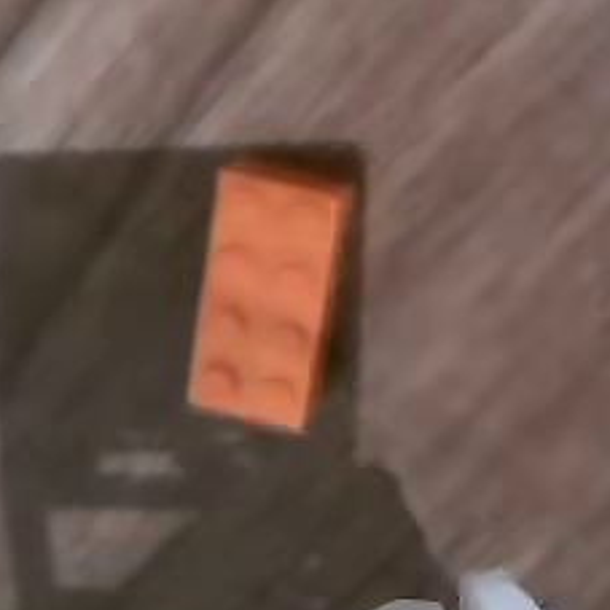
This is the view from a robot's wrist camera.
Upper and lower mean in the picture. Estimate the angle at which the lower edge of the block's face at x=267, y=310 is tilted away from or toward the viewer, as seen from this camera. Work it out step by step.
Normal (right, down, forward): [-0.19, 0.21, -0.96]
Result: away by 13 deg

